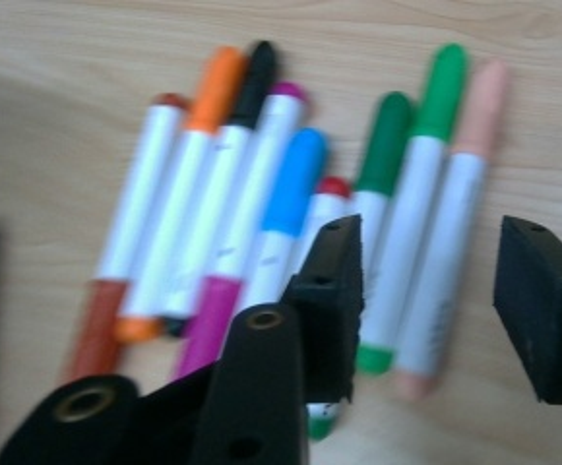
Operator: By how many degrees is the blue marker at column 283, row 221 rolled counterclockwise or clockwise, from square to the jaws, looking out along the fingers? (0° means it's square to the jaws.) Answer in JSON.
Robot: {"direction": "CW", "degrees": 16}
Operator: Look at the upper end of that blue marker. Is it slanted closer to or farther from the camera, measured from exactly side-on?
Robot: Farther.
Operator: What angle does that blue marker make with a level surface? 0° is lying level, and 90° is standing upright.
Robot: 0°.
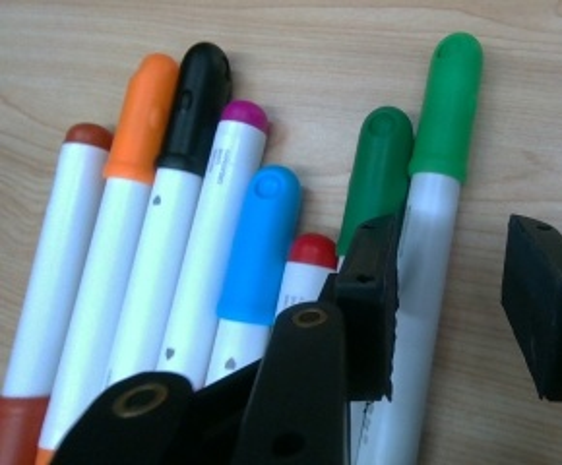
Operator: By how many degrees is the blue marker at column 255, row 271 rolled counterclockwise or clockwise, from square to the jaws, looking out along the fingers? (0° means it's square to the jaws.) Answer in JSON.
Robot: {"direction": "CW", "degrees": 9}
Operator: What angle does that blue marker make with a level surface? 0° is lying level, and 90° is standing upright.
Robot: 1°.
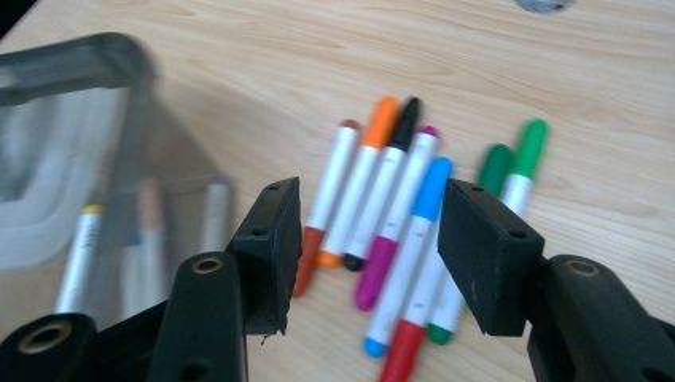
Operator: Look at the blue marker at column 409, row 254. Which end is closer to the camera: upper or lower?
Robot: The lower end.
